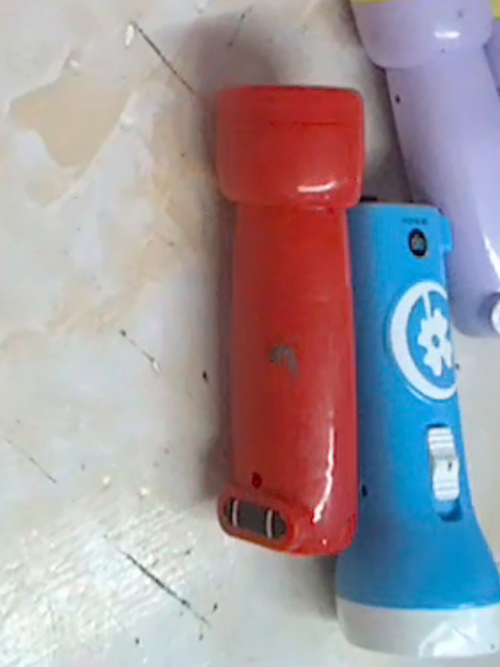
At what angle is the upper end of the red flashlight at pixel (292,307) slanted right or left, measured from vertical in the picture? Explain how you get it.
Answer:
Ends: upper (288,87); lower (297,554)
Result: 1° left
